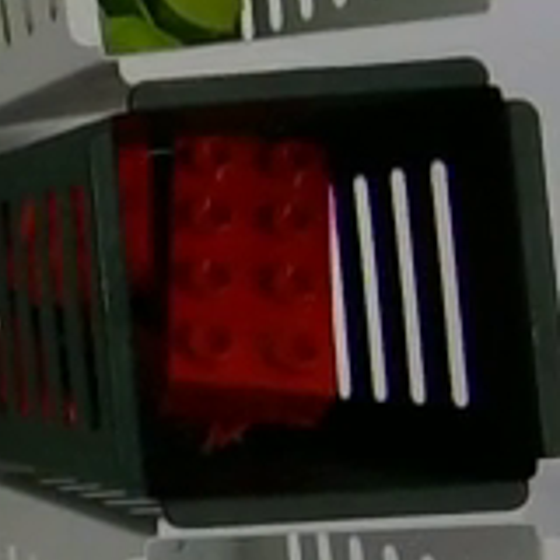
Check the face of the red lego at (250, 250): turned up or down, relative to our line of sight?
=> up
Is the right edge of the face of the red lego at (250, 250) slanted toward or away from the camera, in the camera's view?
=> away from the camera
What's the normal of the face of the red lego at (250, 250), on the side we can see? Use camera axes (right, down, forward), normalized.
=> x=0.26, y=-0.41, z=-0.87
